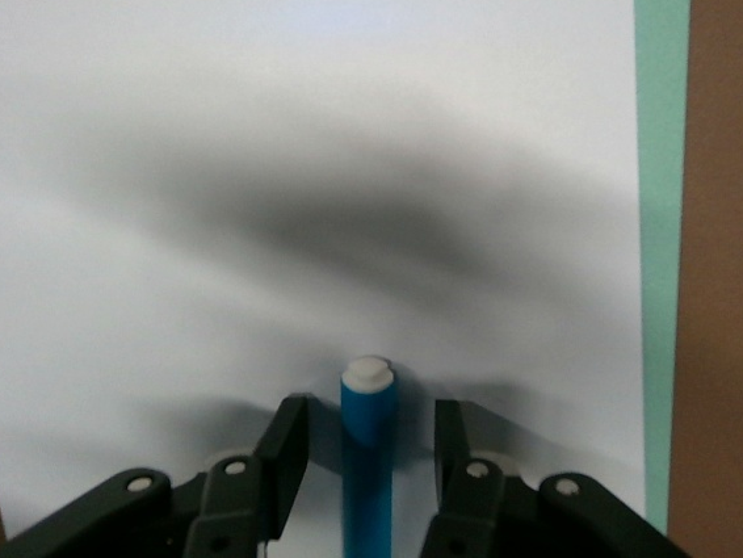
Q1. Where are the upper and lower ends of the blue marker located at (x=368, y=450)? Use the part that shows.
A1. (x=371, y=356) and (x=365, y=557)

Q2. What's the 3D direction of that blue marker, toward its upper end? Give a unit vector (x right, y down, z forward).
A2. [0.03, -0.96, -0.26]

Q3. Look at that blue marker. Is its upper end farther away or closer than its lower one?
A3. Closer

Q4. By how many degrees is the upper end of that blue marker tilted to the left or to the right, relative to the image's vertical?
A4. To the right by 2 deg

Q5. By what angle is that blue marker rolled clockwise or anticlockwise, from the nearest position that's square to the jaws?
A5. Clockwise by 3 deg

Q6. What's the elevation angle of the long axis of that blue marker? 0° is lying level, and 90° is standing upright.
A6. 0 deg

